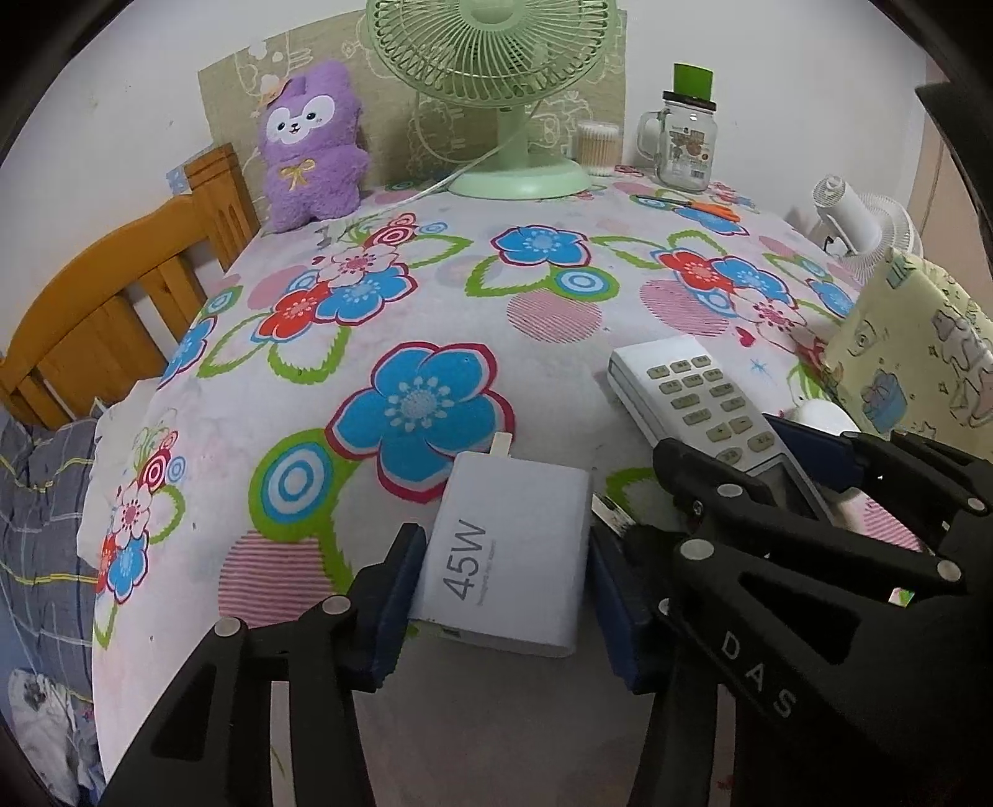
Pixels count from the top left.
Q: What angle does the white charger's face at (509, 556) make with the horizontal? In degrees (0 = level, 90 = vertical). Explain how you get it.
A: Normal (right, down, forward): x=-0.04, y=-0.68, z=-0.74
Up: x=-0.06, y=-0.66, z=-0.75
Result: 1 degree.
